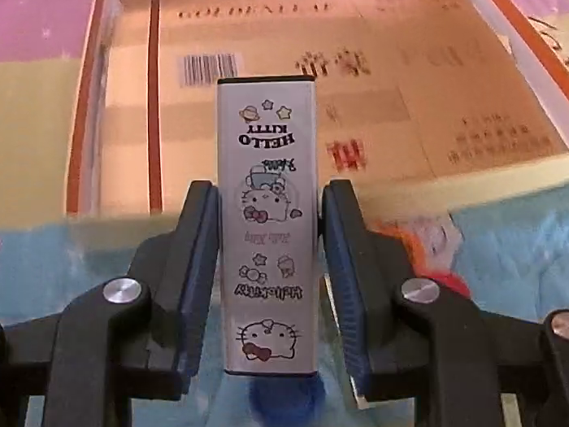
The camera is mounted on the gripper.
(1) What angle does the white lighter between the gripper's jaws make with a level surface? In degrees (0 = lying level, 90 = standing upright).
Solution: 32 degrees.
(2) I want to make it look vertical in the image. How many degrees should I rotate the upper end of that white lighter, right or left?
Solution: Turn it right by 2 degrees.
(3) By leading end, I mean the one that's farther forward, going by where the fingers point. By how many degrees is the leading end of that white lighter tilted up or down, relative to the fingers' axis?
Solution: Up by 58 degrees.
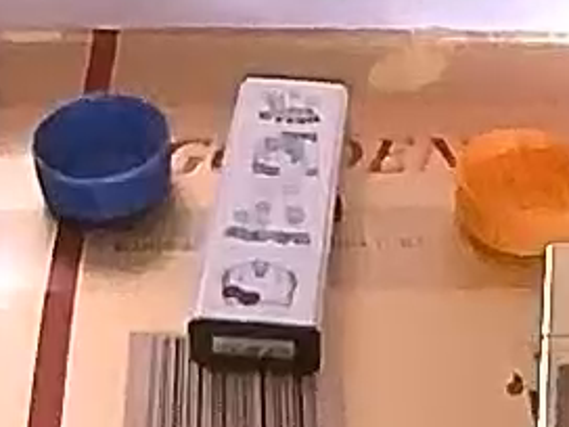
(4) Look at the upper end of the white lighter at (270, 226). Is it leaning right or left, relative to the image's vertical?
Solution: Right.
